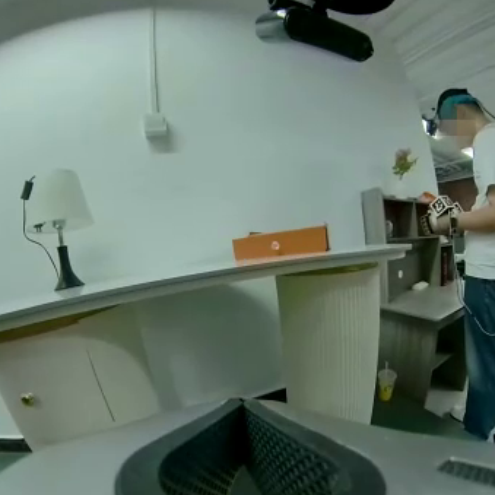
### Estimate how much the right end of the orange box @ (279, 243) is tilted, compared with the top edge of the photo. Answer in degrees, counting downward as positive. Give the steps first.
Ends: right (327, 238); left (233, 249)
Result: -7

